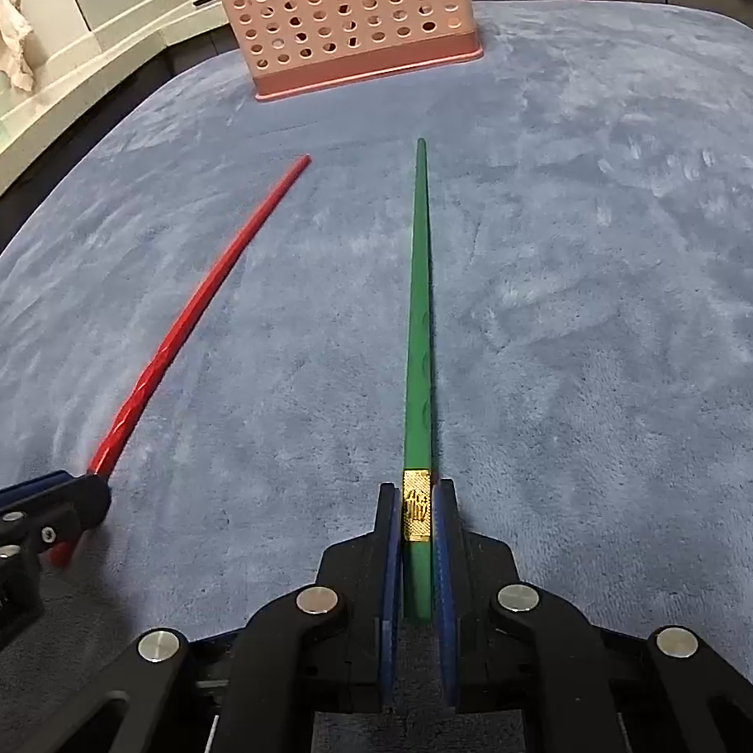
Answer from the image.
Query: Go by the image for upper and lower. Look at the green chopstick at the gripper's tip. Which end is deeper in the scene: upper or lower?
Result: Upper.
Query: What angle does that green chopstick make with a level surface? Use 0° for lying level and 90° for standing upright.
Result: 5 degrees.
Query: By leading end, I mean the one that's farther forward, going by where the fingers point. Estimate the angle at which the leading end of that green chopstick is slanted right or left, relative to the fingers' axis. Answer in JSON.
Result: {"direction": "none", "degrees": 0}
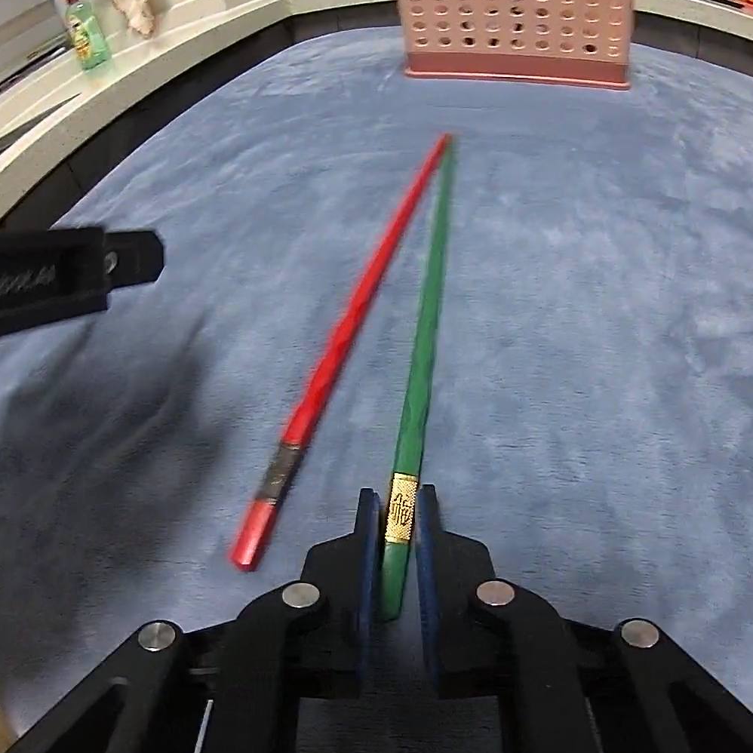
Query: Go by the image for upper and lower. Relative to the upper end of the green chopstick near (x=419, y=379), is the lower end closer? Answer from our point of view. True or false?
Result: True.
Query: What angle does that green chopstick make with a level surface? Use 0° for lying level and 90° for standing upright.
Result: 1 degree.
